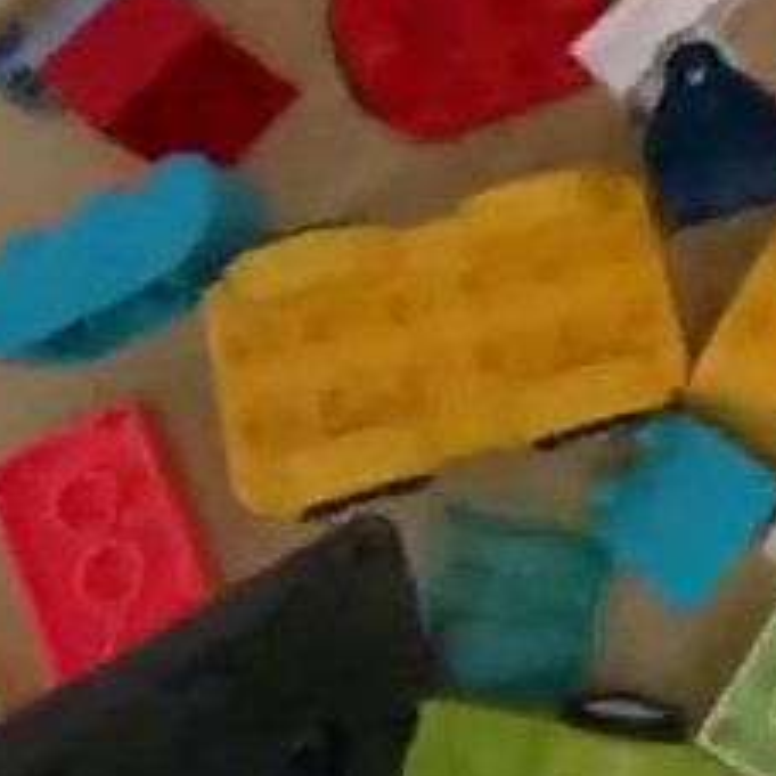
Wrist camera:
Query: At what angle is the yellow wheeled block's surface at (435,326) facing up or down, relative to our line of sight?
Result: 3 degrees up.
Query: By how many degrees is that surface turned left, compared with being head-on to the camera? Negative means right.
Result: 12
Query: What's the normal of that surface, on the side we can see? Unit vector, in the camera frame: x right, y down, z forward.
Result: x=-0.24, y=0.00, z=-0.97
